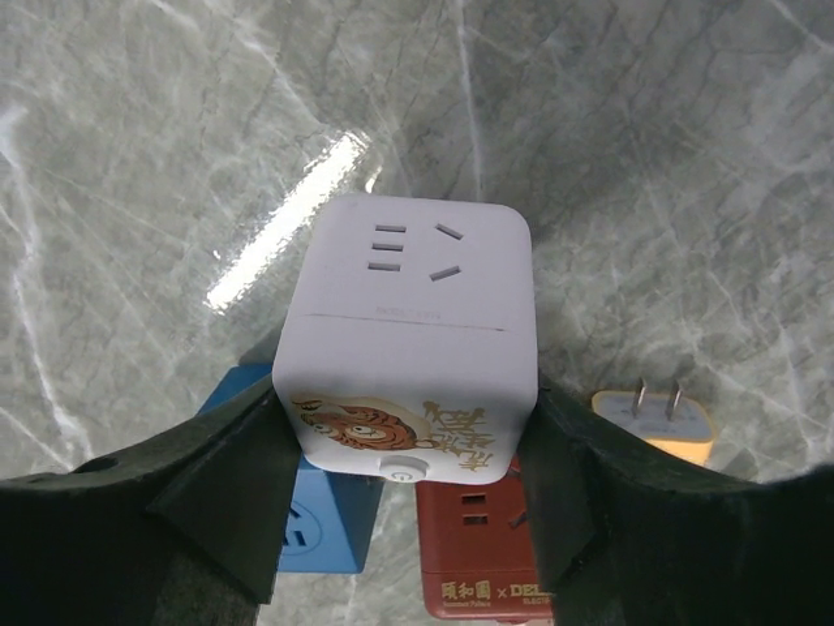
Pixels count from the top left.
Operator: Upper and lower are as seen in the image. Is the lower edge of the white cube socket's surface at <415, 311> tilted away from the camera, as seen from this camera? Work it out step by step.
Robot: Normal (right, down, forward): [0.01, -0.54, -0.84]
Result: No.
